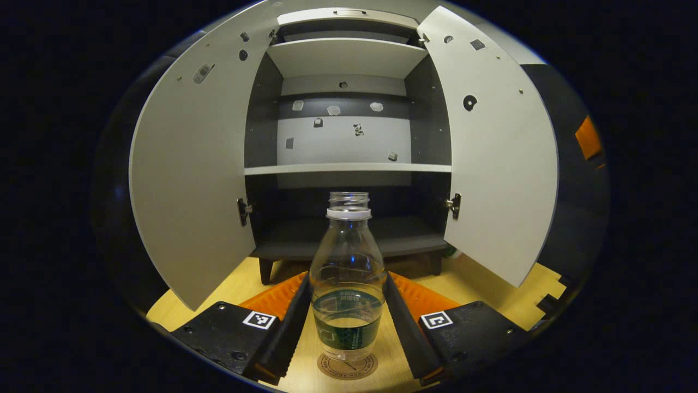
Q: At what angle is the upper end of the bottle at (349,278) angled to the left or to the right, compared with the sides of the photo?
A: 3° left
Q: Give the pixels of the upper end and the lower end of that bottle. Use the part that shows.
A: (345,192) and (353,360)
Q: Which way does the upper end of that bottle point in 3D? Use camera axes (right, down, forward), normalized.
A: (-0.04, -0.99, 0.12)
